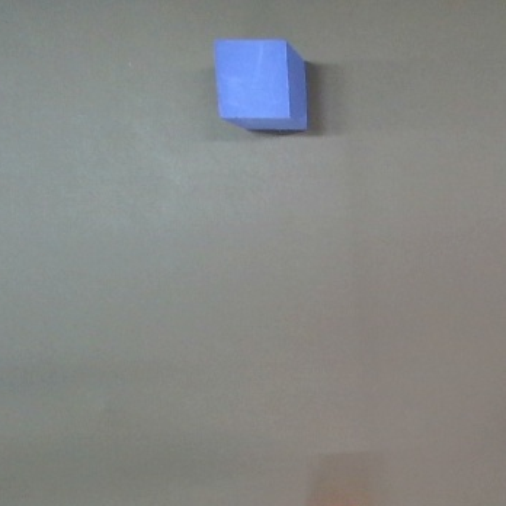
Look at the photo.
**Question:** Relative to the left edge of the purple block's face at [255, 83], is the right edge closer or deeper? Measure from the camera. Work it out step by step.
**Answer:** Normal (right, down, forward): (-0.32, 0.07, -0.94)
Result: closer

